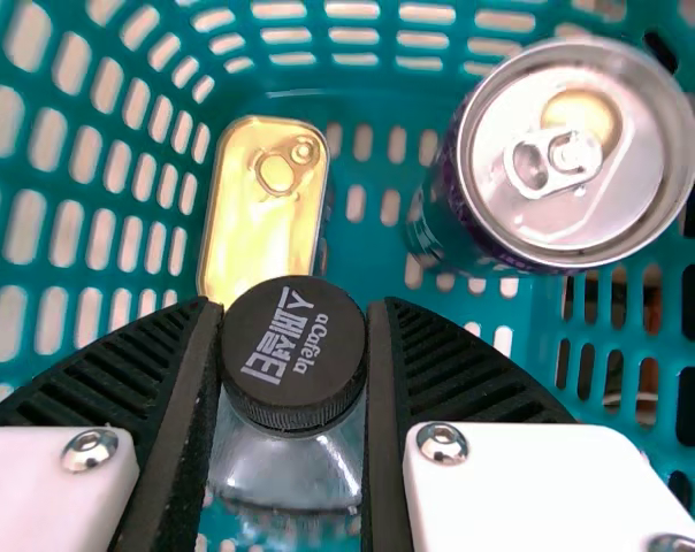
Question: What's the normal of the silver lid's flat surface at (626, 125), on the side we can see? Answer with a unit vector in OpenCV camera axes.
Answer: x=-0.05, y=0.01, z=-1.00

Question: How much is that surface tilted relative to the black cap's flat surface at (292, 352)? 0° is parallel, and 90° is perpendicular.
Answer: 36 deg

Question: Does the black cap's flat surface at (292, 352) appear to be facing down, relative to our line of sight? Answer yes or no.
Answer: no

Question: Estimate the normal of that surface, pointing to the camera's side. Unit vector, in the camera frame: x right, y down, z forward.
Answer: x=0.02, y=-0.58, z=-0.81

